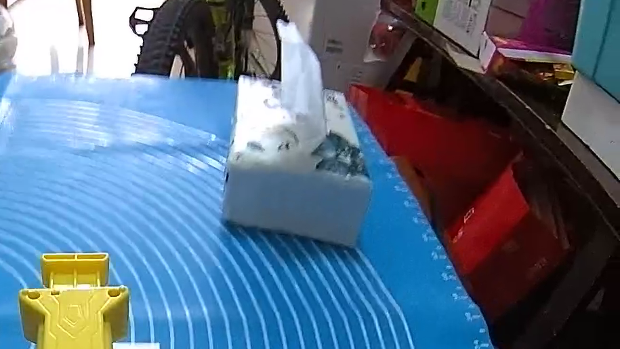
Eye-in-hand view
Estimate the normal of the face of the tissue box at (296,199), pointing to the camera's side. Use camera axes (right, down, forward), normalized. [0.05, 0.47, -0.88]
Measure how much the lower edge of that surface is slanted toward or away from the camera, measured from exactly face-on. Away by 31°.
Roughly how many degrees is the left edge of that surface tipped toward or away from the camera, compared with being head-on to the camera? Toward by 2°.
